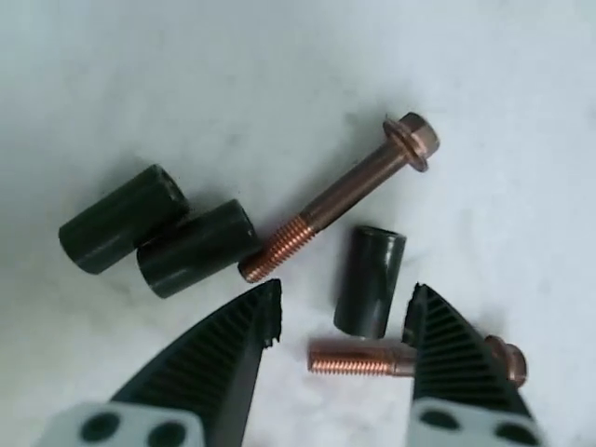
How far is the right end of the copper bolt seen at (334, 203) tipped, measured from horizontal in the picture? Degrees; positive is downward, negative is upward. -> -39
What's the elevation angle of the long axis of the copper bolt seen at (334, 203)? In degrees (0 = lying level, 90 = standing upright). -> 4 deg
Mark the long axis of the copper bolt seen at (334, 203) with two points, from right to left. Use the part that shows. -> (430, 125) and (243, 276)
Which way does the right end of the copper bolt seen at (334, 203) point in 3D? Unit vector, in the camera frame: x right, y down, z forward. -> [0.77, -0.63, -0.08]
